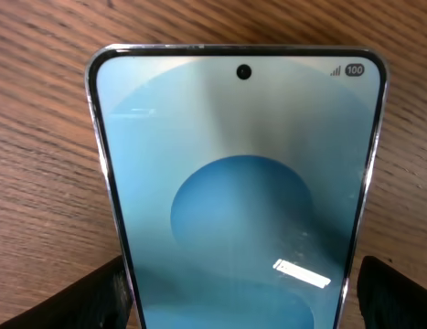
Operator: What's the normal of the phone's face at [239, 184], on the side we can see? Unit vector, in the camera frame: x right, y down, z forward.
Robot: (-0.06, 0.39, -0.92)
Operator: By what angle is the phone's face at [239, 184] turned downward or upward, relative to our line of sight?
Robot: down by 27°
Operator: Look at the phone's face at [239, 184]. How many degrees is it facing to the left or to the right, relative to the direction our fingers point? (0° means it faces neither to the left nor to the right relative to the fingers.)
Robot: right by 3°
